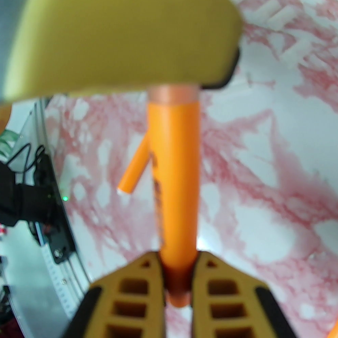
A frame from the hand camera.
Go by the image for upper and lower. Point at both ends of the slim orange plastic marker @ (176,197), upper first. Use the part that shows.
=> (174,85) and (178,307)
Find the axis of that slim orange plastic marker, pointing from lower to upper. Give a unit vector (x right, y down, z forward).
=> x=-0.02, y=-0.92, z=-0.39
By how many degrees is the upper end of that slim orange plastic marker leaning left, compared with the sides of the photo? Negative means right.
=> 1
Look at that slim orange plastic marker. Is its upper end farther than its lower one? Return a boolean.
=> False
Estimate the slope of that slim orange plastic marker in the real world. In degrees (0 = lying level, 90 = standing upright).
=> 29°
